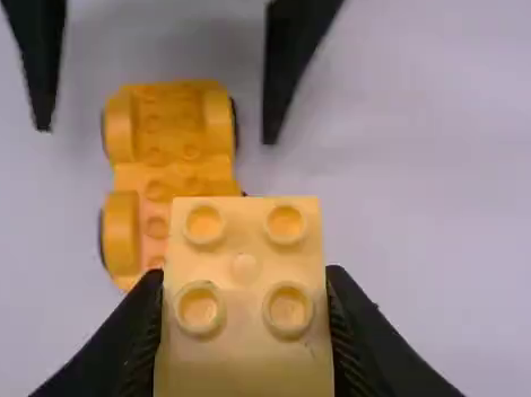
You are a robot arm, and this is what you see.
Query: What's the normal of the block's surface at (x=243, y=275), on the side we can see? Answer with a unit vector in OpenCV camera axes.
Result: [0.05, -0.39, -0.92]
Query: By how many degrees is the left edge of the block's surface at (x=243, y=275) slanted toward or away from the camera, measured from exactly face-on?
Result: toward by 1 deg
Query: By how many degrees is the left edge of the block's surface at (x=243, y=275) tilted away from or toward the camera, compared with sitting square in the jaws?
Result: toward by 2 deg
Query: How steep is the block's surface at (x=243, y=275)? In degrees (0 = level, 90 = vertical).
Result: 5 deg
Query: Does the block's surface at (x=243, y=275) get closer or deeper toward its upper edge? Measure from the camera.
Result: deeper
